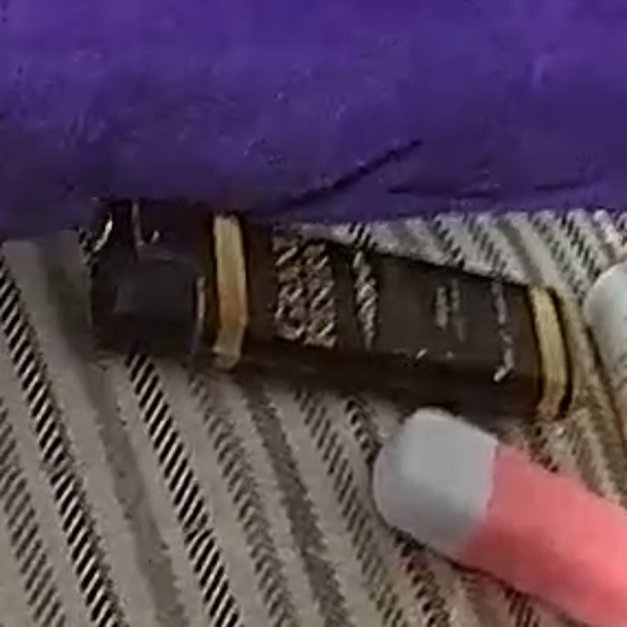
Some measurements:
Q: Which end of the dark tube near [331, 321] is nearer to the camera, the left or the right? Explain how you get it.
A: Ends: left [78, 266]; right [580, 380]
Axis, right to left (right, down, forward): (-0.88, -0.19, -0.43)
Result: left
